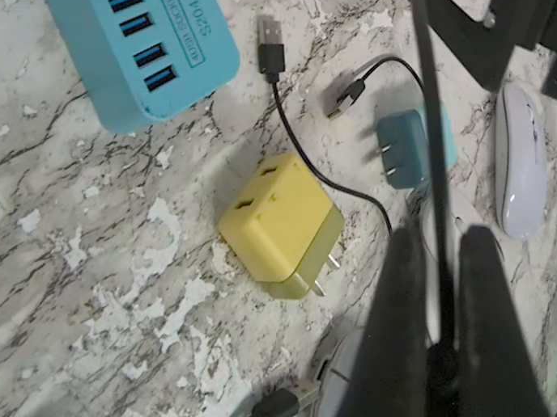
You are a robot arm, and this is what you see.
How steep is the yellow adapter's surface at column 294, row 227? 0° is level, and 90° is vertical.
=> 3°
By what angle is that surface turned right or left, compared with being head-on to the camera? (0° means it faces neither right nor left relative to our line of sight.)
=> right by 39°
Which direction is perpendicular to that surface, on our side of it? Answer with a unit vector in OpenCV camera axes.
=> (0.61, -0.06, -0.79)
